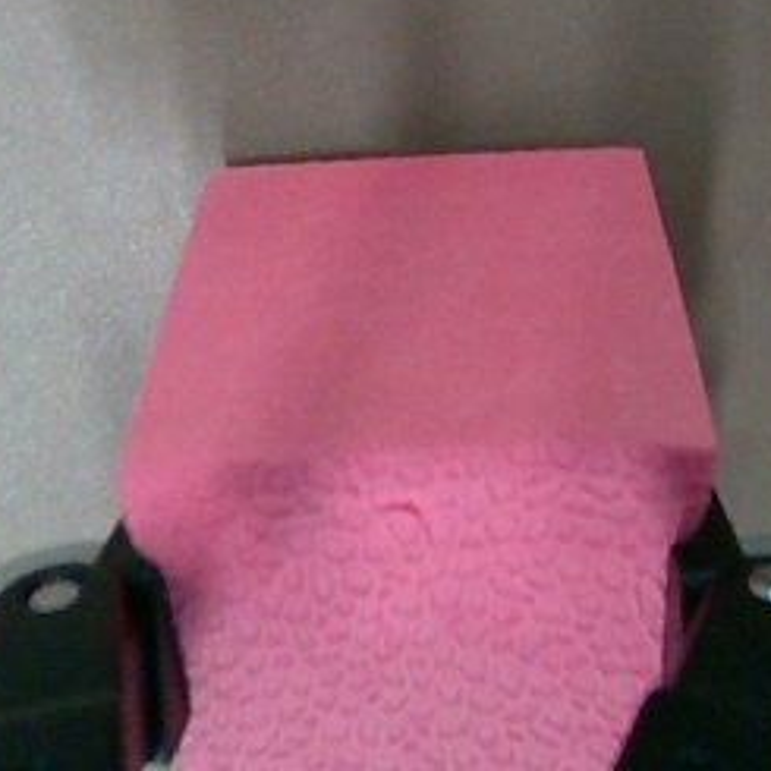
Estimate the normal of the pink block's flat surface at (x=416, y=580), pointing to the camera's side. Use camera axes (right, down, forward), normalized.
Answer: [-0.04, 0.57, -0.82]
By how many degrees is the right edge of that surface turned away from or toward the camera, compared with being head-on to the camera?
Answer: toward by 1 degree
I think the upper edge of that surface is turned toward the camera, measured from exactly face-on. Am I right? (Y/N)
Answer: Y
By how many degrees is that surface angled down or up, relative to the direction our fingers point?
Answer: down by 11 degrees
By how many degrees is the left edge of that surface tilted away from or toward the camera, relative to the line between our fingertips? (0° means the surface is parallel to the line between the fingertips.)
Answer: toward by 2 degrees
